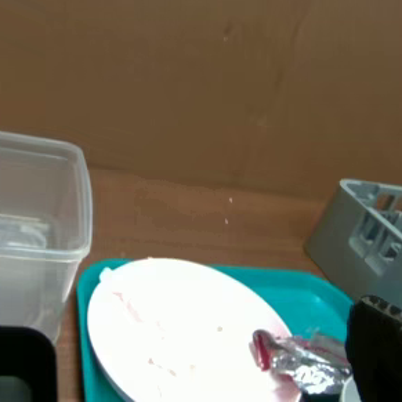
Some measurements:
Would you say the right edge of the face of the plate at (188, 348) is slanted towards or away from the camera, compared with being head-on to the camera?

Away

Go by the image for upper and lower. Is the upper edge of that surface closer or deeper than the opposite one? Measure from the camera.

Deeper

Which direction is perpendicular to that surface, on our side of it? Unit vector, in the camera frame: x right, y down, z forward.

x=0.30, y=-0.81, z=-0.50

